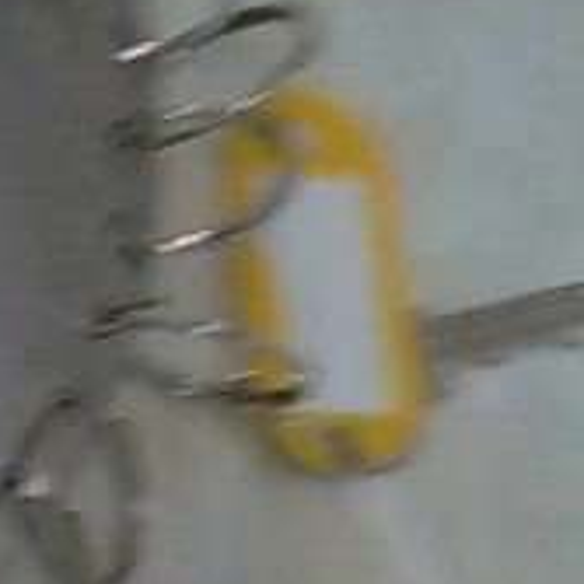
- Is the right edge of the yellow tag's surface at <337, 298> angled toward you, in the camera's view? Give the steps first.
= Normal (right, down, forward): (0.61, -0.24, -0.75)
Result: no
